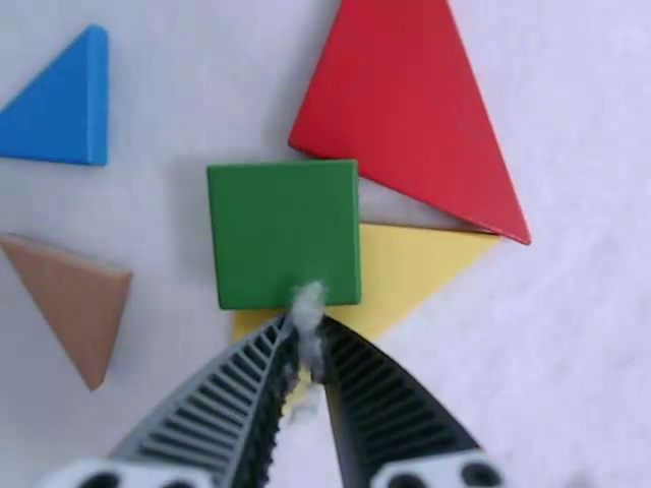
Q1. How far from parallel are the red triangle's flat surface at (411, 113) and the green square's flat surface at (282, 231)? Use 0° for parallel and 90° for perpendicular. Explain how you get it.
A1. Normal (right, down, forward): x=0.00, y=0.17, z=-0.98
Other normal: x=0.01, y=0.17, z=-0.99
Result: 0°.

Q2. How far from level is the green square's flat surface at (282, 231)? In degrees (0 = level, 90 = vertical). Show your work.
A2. Normal (right, down, forward): x=0.01, y=0.17, z=-0.99
Up: x=-0.02, y=0.19, z=-0.98
Result: 2°.

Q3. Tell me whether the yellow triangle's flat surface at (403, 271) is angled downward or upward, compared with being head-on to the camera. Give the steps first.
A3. Normal (right, down, forward): x=0.00, y=0.22, z=-0.98
Result: Down.

